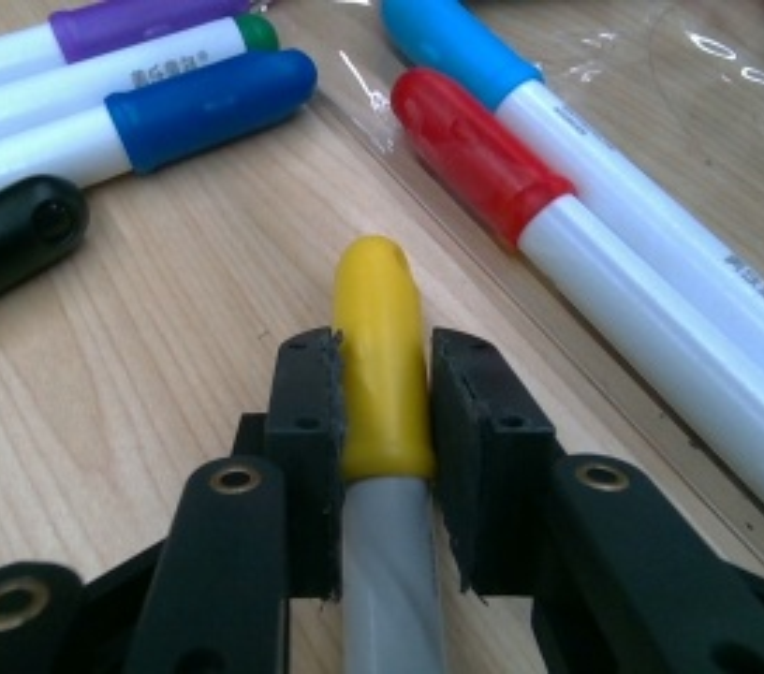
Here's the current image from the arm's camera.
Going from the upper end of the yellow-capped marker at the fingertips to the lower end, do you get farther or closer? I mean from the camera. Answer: closer
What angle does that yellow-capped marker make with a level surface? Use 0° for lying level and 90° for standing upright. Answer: 6°
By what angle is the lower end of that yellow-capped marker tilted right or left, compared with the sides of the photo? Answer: 5° right
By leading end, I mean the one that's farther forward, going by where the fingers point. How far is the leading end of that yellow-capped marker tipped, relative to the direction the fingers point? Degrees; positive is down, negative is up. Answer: -39
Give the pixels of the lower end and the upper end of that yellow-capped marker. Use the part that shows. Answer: <393, 480> and <371, 236>
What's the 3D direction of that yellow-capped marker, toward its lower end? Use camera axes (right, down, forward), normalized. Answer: [0.07, 0.84, -0.54]
